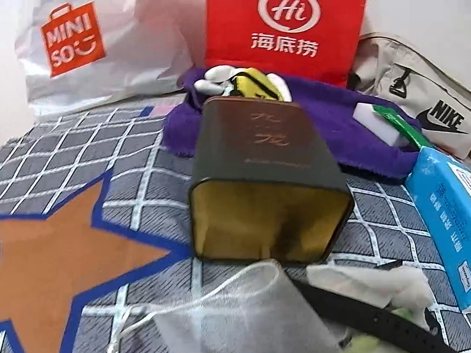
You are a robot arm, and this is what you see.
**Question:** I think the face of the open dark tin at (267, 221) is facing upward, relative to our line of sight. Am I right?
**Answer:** No.

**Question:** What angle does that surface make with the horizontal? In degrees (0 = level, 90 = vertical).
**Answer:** 90°.

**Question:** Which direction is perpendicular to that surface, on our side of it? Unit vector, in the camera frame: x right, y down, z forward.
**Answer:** (0.03, 0.59, -0.81)

